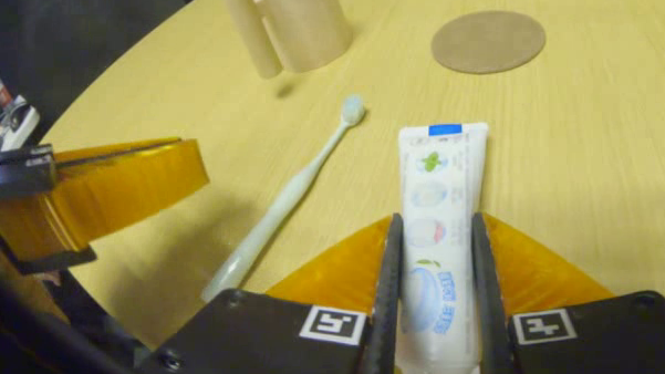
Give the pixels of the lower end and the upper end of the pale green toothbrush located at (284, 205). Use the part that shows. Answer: (211, 305) and (366, 101)
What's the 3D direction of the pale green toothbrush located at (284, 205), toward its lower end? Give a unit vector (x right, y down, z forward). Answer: x=-0.53, y=0.80, z=-0.28
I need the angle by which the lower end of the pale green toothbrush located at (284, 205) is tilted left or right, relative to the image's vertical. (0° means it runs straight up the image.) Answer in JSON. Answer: {"direction": "left", "degrees": 37}
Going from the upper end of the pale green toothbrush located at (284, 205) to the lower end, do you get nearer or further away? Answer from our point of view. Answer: Nearer
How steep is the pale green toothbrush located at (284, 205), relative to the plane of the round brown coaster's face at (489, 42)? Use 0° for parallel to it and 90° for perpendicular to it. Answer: 1°
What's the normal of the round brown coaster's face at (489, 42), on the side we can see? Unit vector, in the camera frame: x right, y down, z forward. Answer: x=-0.42, y=-0.52, z=-0.75
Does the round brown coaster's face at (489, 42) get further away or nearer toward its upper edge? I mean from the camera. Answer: Further away
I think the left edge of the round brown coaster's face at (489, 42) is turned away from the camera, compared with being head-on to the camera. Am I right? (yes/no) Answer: Yes
